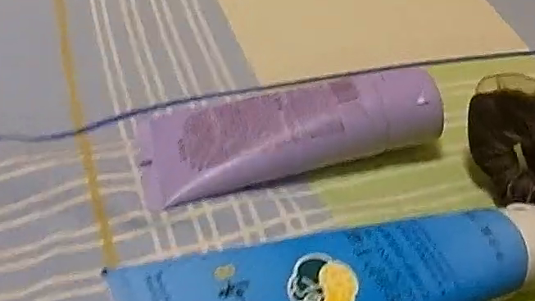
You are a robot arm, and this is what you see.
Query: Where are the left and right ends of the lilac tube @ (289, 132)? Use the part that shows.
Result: (137, 171) and (441, 101)
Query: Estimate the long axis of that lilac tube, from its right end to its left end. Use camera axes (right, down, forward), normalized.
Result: x=-0.97, y=0.24, z=0.01
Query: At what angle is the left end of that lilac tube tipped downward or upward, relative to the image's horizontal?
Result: downward by 13 degrees
